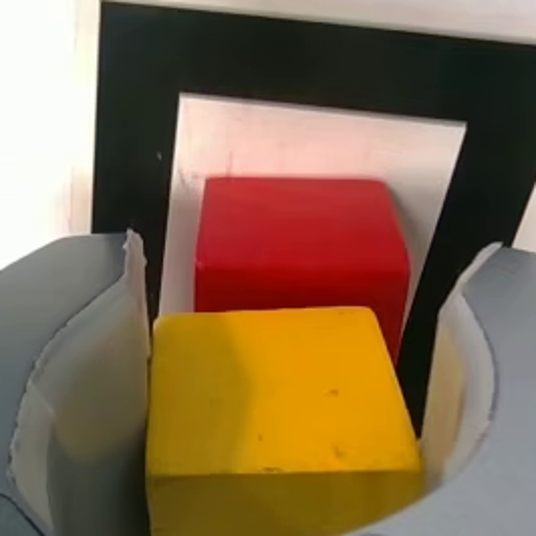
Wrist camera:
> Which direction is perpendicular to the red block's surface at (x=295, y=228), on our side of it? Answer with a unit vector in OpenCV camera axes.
x=0.05, y=-0.84, z=-0.54
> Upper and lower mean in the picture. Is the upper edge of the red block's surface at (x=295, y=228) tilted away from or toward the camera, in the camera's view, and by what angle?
Away from the camera by 60°
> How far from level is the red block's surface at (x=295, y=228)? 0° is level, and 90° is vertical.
88°
